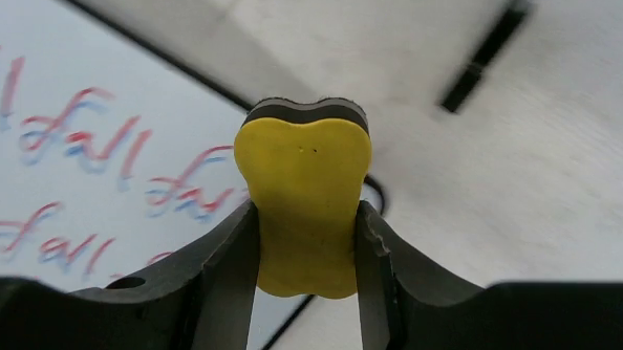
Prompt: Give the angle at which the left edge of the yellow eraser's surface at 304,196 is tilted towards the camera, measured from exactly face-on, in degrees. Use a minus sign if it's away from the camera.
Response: -6

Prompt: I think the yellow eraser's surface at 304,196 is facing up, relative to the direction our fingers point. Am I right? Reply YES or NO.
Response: YES

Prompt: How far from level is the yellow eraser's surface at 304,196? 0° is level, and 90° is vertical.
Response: 26°

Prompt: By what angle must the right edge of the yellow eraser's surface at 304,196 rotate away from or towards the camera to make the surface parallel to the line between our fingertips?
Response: turn it 2° away from the camera

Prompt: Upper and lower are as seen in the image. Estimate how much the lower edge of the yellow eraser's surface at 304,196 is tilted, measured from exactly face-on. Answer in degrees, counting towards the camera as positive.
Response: -34

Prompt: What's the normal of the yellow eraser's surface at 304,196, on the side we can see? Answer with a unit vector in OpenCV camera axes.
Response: [-0.07, 0.51, -0.86]

